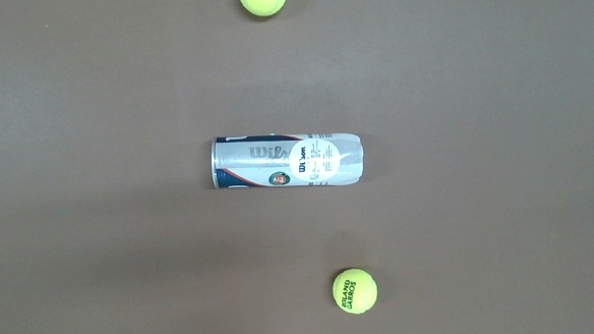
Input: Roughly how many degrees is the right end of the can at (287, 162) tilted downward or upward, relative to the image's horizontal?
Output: up by 2°
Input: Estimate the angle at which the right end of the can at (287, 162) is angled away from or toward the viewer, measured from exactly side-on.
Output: away by 4°
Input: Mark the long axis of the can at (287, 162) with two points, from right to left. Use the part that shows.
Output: (362, 159) and (212, 164)
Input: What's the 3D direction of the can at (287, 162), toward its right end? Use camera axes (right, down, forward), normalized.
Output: (1.00, -0.03, 0.09)
